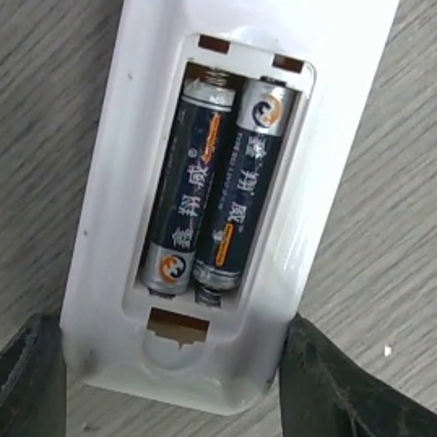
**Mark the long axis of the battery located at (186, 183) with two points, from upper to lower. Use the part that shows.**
(213, 70) and (160, 294)

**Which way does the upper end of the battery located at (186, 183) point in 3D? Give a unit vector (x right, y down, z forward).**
(0.24, -0.94, -0.26)

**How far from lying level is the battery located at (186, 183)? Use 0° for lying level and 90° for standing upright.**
1°.

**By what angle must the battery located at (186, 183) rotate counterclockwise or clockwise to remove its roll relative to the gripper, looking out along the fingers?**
Turn it 15° counterclockwise.

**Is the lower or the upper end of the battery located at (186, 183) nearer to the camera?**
Upper.

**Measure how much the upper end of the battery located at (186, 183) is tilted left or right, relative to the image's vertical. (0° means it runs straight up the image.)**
13° right.

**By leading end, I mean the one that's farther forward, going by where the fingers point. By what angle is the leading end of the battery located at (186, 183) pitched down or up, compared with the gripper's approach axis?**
59° up.

